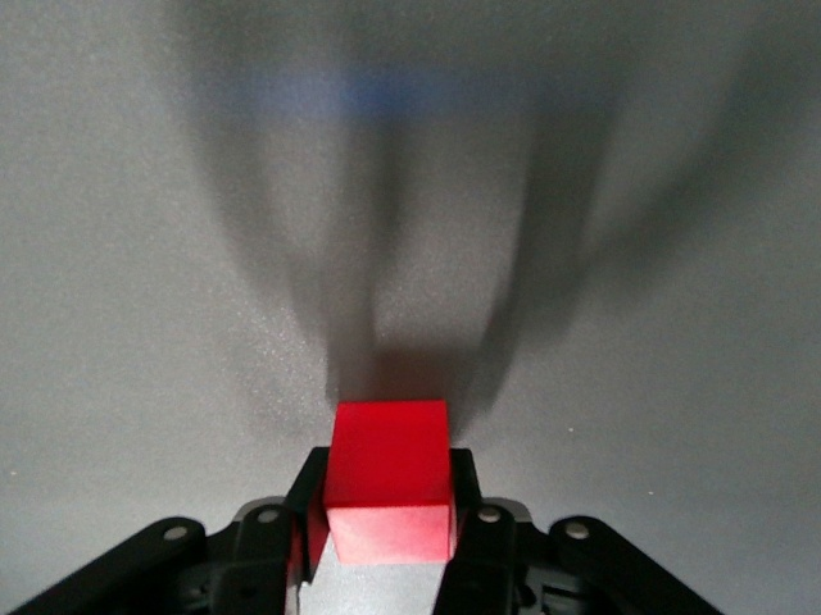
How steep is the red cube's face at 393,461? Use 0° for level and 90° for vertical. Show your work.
Normal (right, down, forward): [-0.04, -0.78, -0.63]
Up: [0.00, 0.61, -0.79]
Result: 89°

